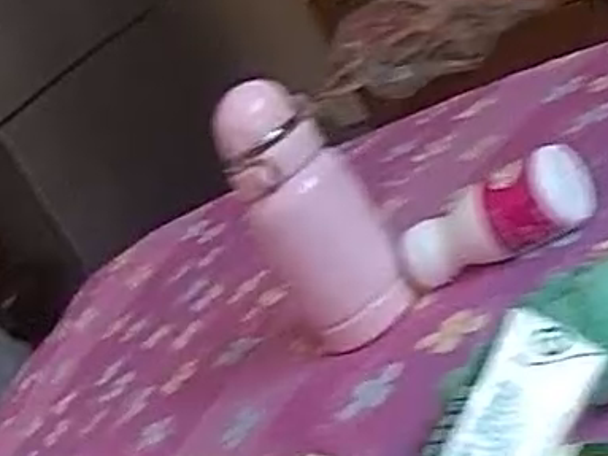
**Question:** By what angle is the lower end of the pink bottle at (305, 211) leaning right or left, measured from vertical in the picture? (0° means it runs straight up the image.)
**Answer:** Right by 29 degrees.

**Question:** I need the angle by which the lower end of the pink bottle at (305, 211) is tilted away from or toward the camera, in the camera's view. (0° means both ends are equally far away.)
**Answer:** Away from the camera by 7 degrees.

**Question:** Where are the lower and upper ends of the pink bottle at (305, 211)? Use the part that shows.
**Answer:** (378, 335) and (238, 84)

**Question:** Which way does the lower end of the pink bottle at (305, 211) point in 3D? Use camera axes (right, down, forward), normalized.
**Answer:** x=0.53, y=0.84, z=0.14

